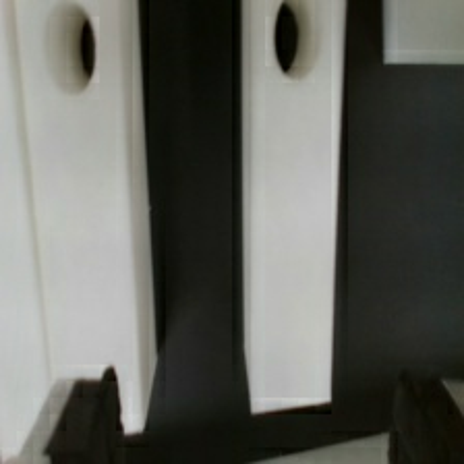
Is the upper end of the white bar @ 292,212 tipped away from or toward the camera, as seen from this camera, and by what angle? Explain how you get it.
Ends: upper 300,0; lower 286,418
Axis, lower to upper (right, down, forward): [0.01, -0.97, -0.23]
Result: 13° toward.
